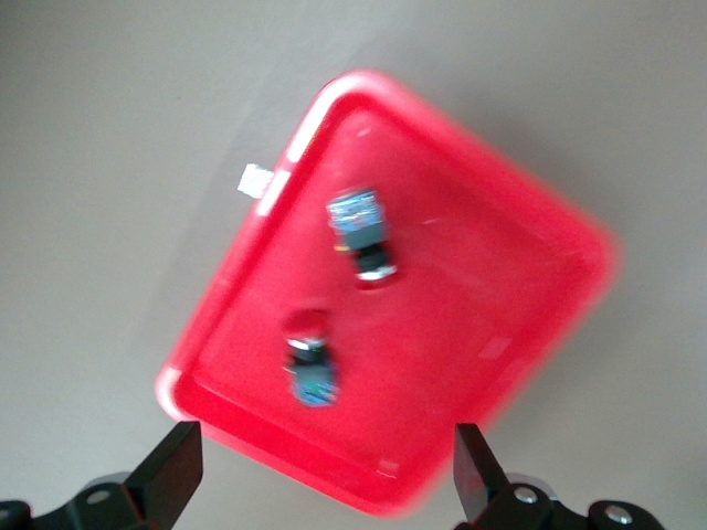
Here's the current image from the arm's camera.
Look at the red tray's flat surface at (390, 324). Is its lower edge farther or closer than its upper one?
Farther.
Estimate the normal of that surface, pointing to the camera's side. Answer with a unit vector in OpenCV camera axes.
x=-0.02, y=0.30, z=-0.95
